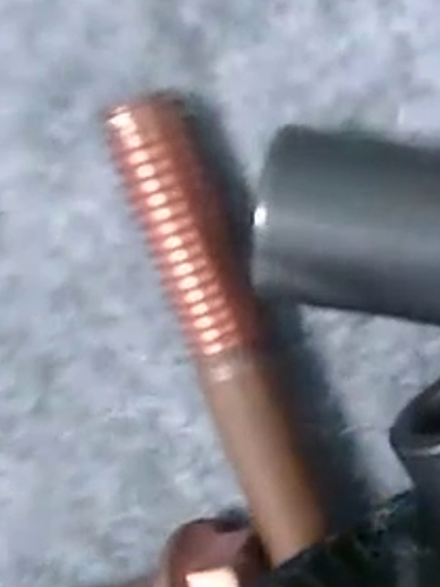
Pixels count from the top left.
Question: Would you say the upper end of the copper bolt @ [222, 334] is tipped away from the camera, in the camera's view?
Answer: No.

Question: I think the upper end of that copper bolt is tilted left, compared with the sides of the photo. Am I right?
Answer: Yes.

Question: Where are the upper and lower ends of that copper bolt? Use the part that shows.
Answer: [140, 98] and [298, 556]

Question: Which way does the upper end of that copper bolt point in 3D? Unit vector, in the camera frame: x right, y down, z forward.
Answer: (-0.30, -0.93, -0.20)

